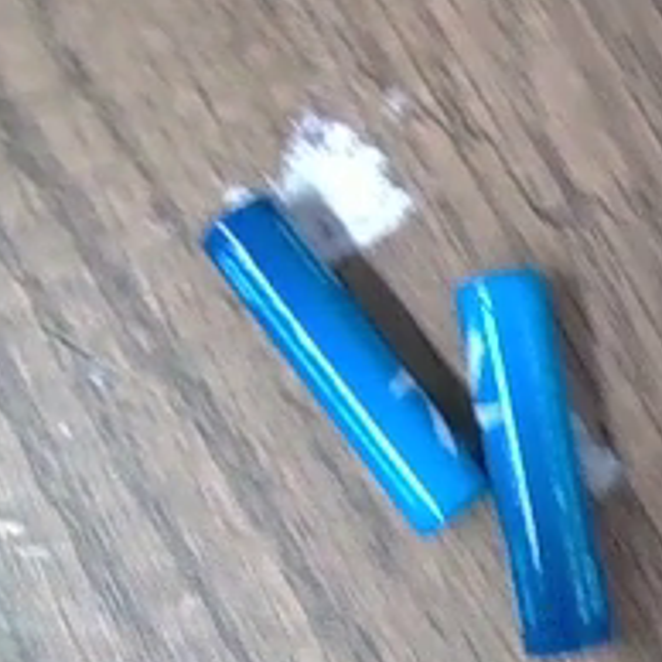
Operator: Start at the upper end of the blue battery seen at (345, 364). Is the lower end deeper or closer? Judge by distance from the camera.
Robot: Closer.
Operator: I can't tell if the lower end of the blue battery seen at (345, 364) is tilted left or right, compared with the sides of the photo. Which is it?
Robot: Right.
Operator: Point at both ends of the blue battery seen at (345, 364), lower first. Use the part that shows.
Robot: (459, 513) and (229, 213)
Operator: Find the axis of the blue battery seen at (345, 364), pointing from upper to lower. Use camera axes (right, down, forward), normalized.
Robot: x=0.59, y=0.78, z=-0.19
